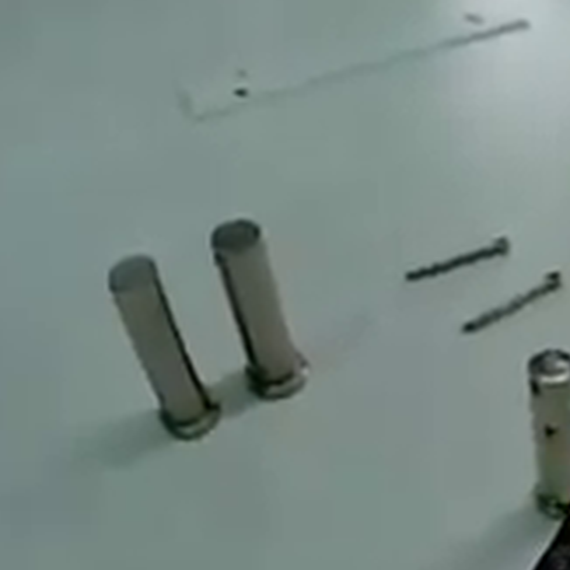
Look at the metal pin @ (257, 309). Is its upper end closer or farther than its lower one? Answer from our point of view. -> Closer
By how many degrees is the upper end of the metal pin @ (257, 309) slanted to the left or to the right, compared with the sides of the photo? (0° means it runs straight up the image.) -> Left by 16°
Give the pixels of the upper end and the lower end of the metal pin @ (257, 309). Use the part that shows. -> (233, 220) and (285, 395)
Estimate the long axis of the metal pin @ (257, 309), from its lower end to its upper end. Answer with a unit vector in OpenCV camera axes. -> x=-0.19, y=-0.80, z=-0.57
